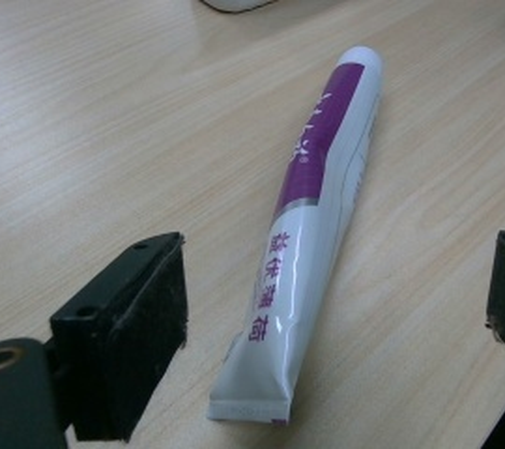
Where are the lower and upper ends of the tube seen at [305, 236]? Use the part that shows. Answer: [244, 430] and [366, 47]
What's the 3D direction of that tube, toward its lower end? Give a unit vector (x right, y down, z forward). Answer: (-0.32, 0.76, -0.56)
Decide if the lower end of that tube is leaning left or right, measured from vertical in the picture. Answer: left
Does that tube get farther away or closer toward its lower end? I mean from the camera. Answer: closer
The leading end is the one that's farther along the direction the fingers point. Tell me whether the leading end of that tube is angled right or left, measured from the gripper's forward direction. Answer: right
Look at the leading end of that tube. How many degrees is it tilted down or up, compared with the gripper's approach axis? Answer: 33° up
